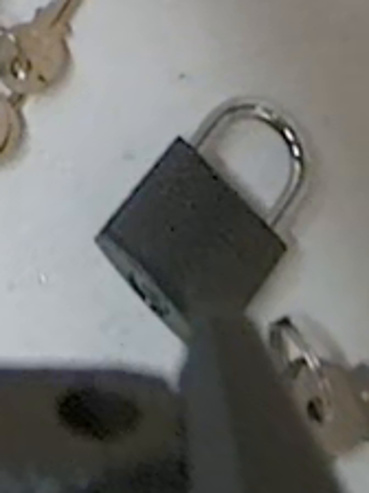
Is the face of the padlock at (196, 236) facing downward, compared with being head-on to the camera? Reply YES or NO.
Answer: NO
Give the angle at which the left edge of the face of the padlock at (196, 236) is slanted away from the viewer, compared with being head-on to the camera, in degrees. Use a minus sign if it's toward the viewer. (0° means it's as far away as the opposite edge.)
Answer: -18
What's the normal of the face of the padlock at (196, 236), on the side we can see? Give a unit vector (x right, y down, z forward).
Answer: x=0.29, y=-0.22, z=-0.93
